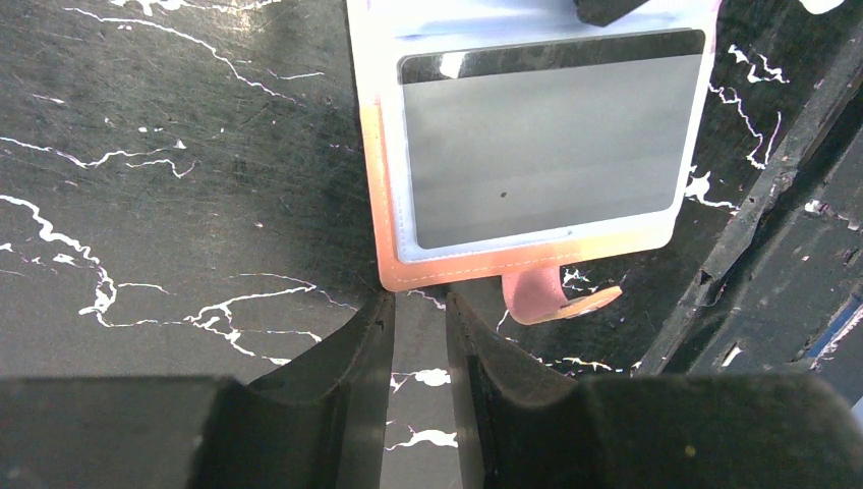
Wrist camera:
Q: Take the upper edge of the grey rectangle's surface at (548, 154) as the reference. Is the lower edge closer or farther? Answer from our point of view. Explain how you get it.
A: Normal (right, down, forward): (0.21, 0.43, -0.88)
Result: Farther.
